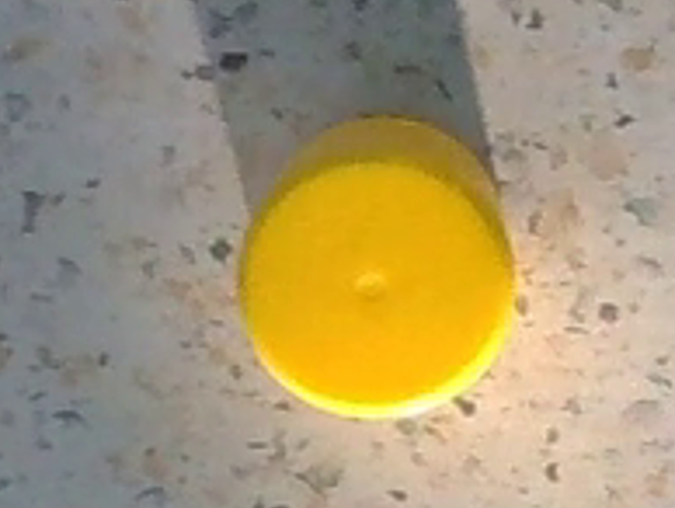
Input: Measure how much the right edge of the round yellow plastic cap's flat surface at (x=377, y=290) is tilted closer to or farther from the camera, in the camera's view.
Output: 3 degrees closer
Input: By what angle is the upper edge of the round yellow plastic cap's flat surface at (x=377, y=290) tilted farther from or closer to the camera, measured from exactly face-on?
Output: 11 degrees closer
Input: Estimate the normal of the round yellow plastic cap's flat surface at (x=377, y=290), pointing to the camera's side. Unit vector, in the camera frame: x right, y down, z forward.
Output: (-0.07, 0.17, -0.98)
